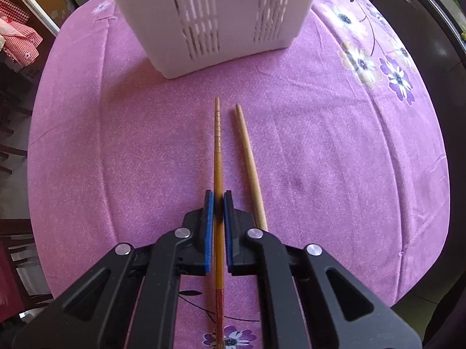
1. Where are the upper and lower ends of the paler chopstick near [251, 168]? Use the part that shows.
[237, 104] and [262, 232]
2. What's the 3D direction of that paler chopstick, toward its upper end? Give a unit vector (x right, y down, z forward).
[-0.18, -0.98, 0.08]
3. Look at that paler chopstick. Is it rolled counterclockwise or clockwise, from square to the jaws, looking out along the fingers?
CCW.
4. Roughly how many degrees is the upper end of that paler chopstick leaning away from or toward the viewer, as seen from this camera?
Away by 6°.
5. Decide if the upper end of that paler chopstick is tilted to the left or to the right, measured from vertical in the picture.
Left.
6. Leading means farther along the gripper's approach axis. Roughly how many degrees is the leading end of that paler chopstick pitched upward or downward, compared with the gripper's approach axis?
Up by 62°.
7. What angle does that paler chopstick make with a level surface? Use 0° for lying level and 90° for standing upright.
0°.
